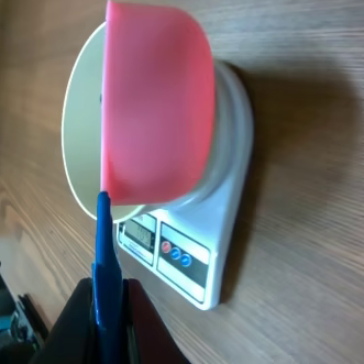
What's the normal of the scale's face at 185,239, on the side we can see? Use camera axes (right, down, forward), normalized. (-0.74, 0.09, -0.67)
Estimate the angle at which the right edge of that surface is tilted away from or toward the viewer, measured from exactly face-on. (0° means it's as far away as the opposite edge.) Toward by 48°.
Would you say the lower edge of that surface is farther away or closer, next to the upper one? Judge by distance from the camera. Farther away.
